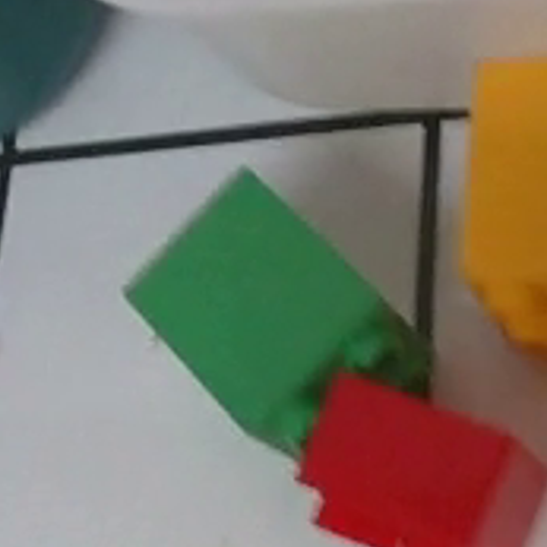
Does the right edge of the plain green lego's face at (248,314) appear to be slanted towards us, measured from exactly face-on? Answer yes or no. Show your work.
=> Normal (right, down, forward): x=-0.39, y=-0.33, z=-0.86
Result: yes
